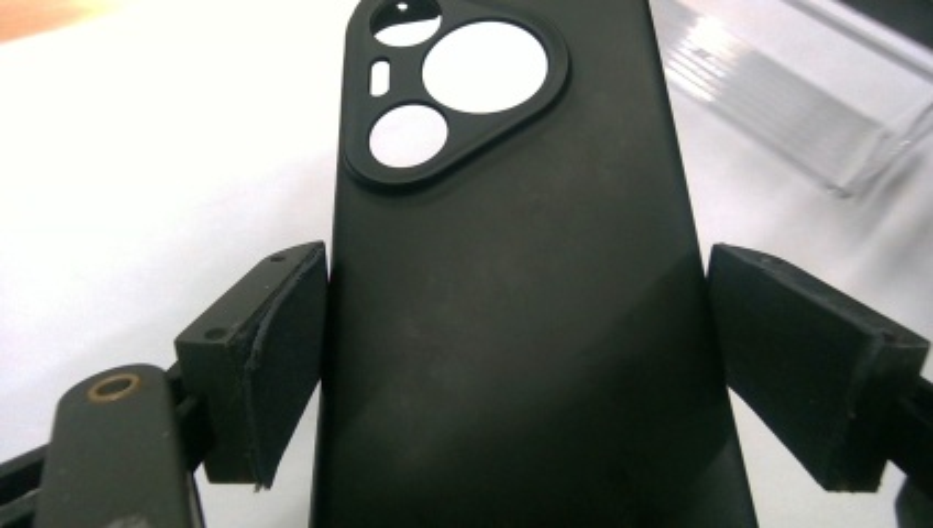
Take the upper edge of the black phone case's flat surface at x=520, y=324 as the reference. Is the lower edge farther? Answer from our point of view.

no

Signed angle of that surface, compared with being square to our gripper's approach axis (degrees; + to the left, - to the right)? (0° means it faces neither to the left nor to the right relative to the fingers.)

4

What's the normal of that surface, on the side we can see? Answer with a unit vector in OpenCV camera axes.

[-0.05, -0.35, -0.93]

